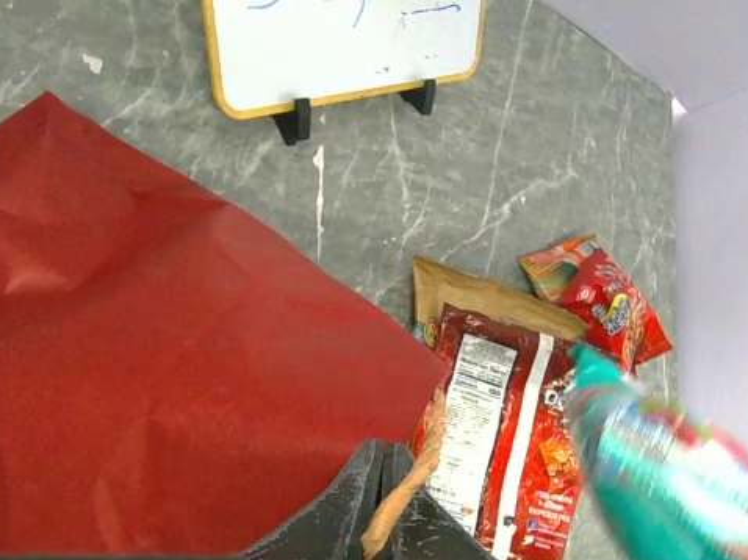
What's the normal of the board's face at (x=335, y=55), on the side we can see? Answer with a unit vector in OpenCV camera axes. (0.69, 0.34, -0.63)
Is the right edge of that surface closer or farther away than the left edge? farther away
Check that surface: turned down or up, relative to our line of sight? down
